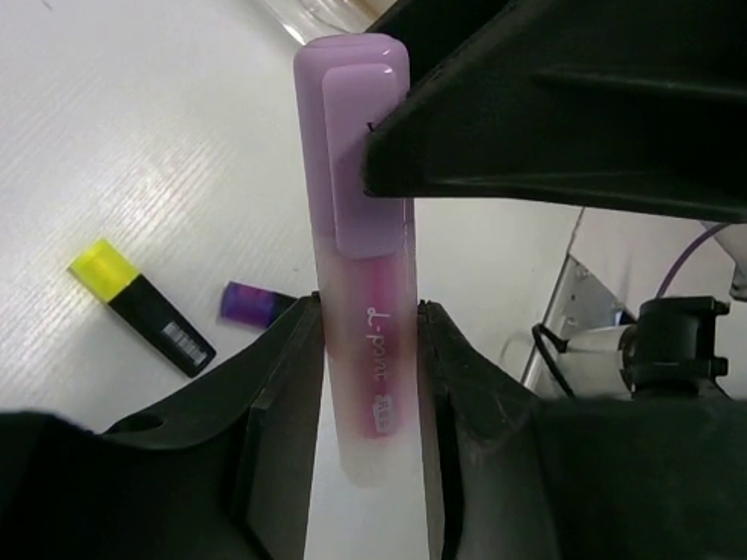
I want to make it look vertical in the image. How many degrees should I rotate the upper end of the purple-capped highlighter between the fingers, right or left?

turn it right by 7 deg

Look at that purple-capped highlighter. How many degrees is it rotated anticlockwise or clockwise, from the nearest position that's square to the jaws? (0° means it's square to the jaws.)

anticlockwise by 4 deg

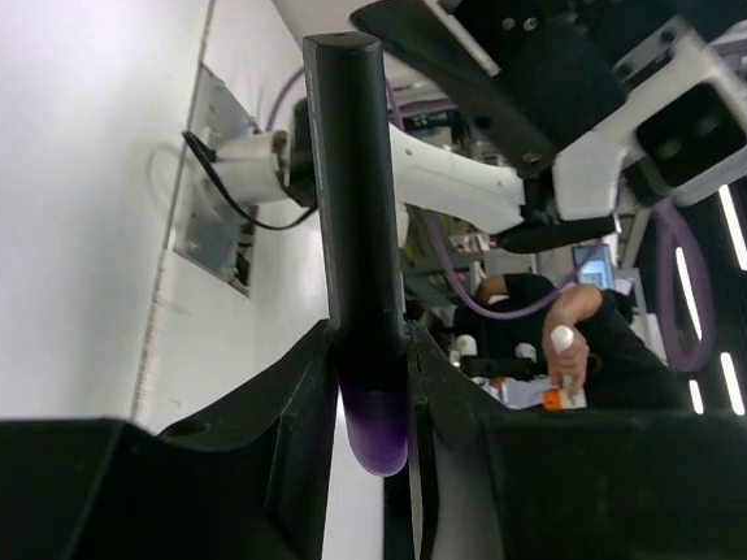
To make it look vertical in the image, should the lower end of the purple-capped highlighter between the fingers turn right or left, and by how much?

turn it left by 5 deg

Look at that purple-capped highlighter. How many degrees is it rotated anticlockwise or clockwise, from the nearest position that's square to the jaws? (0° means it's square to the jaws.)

anticlockwise by 4 deg

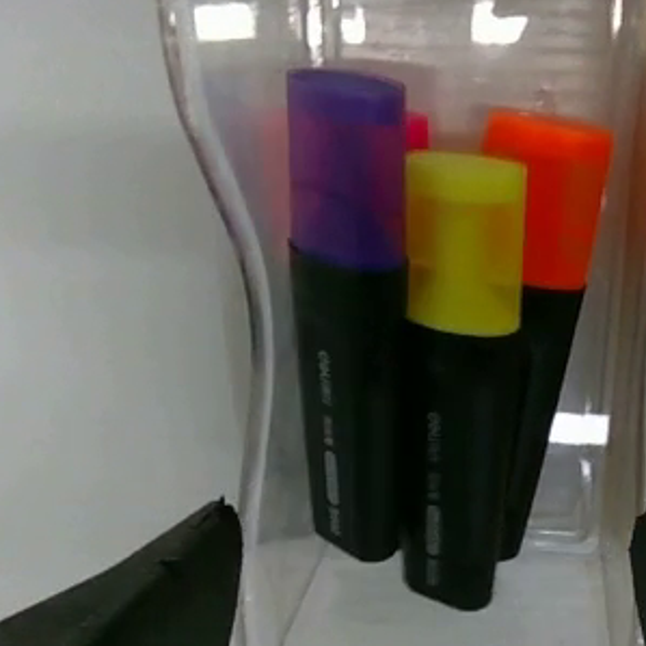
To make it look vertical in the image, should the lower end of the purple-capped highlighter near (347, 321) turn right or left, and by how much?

turn it left by 1 deg

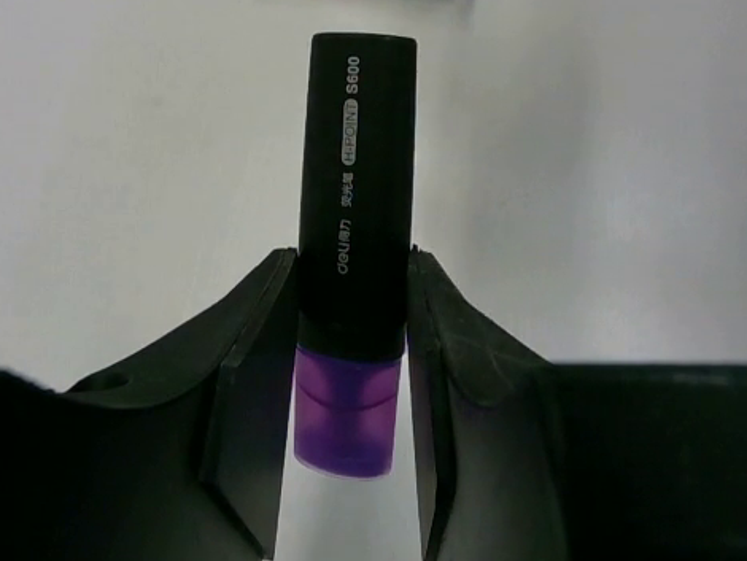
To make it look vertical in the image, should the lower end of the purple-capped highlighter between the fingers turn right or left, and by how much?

turn it right by 2 deg

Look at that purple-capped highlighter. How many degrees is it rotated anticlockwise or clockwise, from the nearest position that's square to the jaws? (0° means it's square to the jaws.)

clockwise by 4 deg

